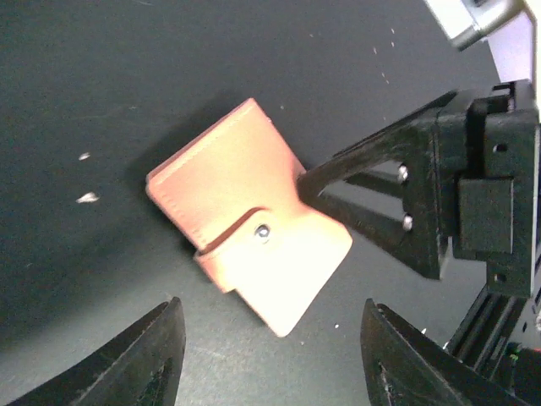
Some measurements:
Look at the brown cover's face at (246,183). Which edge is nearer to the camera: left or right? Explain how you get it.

Normal (right, down, forward): x=0.54, y=-0.09, z=-0.83
Result: Left.

